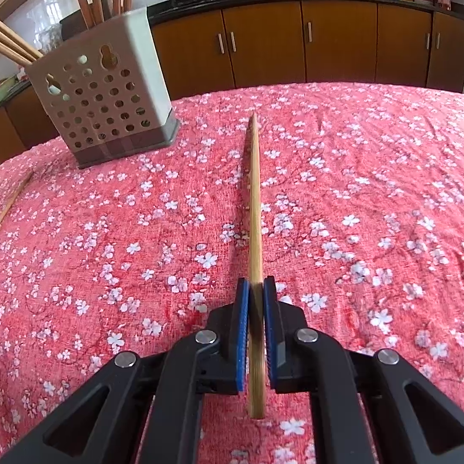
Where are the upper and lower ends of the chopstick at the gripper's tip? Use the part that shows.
(254, 113) and (256, 418)
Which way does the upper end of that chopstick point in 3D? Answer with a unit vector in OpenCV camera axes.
x=0.05, y=-0.77, z=0.64
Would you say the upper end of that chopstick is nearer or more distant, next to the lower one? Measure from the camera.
More distant.
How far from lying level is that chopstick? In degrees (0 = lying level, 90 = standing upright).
1 degree.
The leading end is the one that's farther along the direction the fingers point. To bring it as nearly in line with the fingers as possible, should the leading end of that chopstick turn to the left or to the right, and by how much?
Turn it right by 1 degree.
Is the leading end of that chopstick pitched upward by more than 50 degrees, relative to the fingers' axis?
No.
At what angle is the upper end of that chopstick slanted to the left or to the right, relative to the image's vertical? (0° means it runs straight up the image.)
0 degrees.
